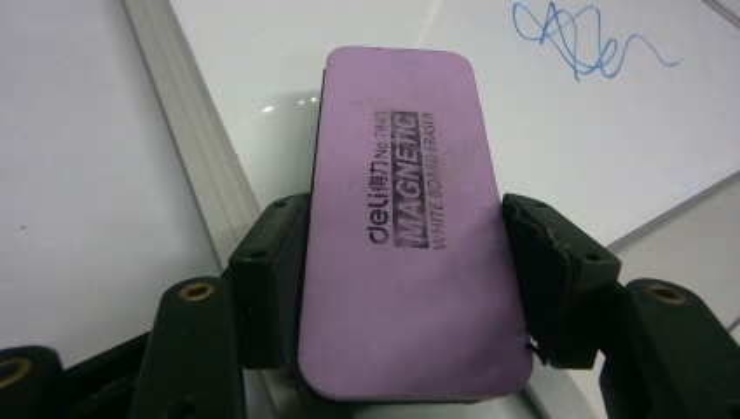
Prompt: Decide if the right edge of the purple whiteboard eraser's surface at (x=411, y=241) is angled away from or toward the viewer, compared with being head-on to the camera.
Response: away from the viewer

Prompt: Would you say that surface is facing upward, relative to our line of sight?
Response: yep

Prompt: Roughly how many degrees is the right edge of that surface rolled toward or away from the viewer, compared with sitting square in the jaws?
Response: away from the viewer by 5 degrees

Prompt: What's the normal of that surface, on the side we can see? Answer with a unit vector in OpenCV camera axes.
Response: [0.10, -0.47, -0.88]

